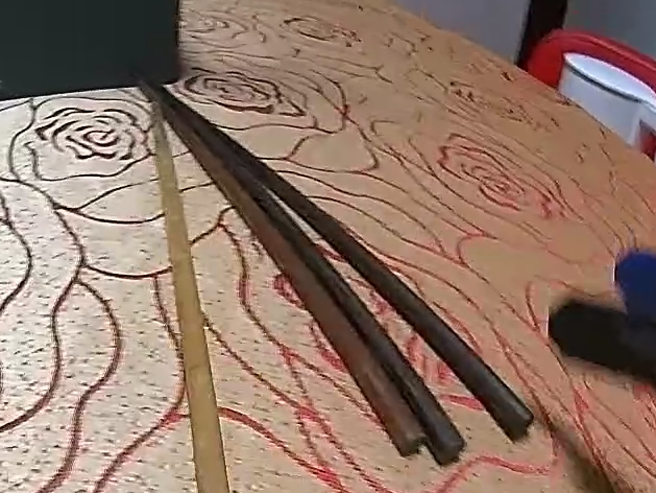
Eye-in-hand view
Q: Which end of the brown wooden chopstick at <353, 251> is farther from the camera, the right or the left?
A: left
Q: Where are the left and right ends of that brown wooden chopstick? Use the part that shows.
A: <160, 91> and <527, 431>
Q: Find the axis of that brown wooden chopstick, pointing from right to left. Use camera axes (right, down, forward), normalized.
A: x=-0.58, y=-0.53, z=0.62
